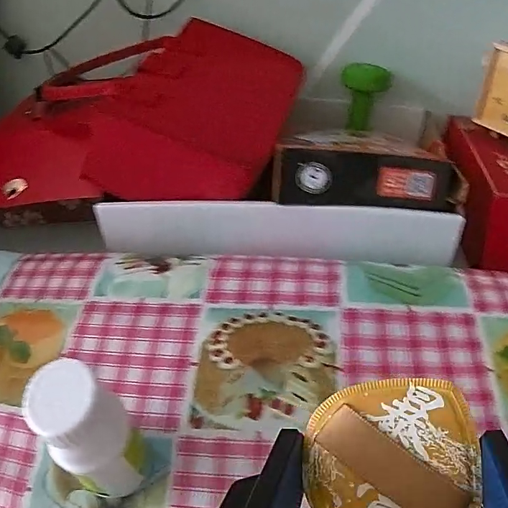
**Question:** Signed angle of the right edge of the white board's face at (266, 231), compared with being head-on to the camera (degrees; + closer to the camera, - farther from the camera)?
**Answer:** 10

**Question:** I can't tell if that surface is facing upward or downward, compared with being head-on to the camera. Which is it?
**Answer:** Down

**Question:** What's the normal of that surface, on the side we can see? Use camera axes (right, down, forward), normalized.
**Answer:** [-0.17, 0.44, -0.88]

